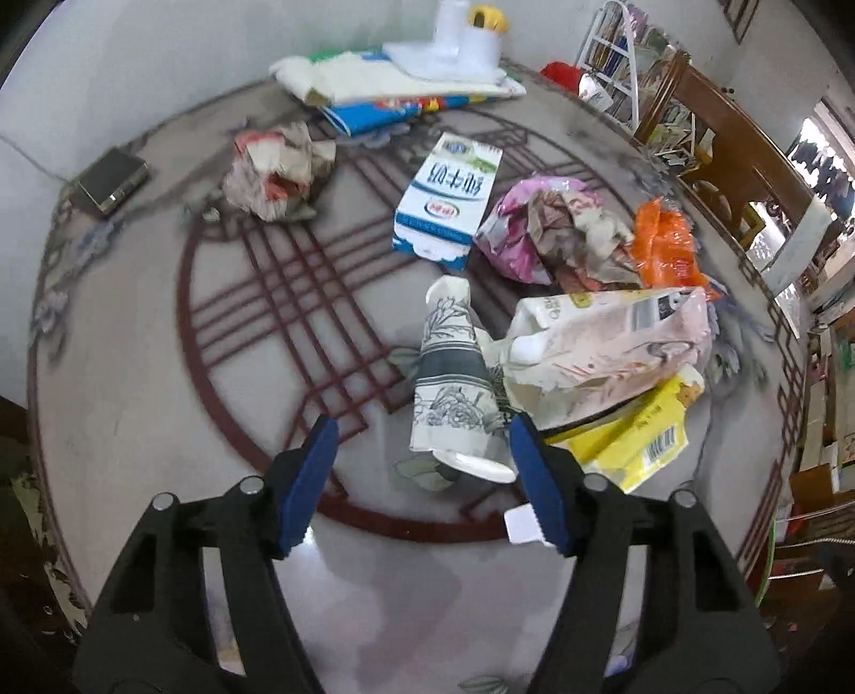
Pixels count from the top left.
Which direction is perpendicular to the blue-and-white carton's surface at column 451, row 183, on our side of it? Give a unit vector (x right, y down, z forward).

[0.13, -0.38, -0.91]

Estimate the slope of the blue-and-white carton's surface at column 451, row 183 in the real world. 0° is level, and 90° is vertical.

1°

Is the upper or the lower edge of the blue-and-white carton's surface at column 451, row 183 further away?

the upper edge

